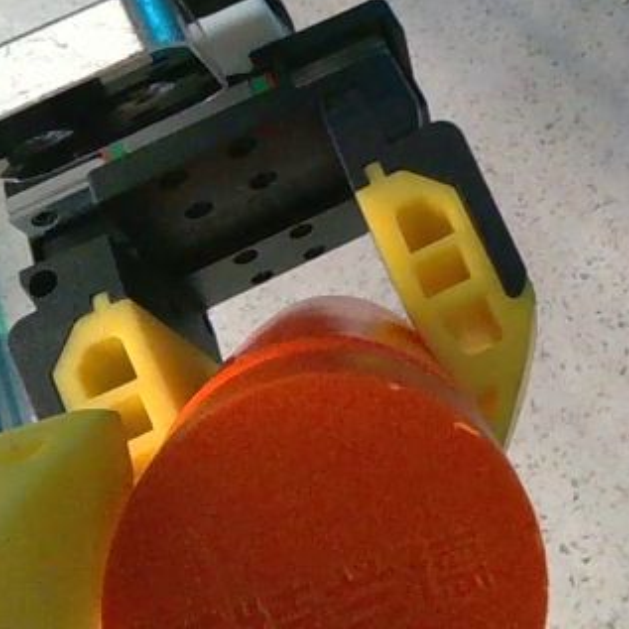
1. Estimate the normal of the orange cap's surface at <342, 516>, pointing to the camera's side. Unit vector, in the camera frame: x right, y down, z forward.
(-0.03, 0.06, -1.00)
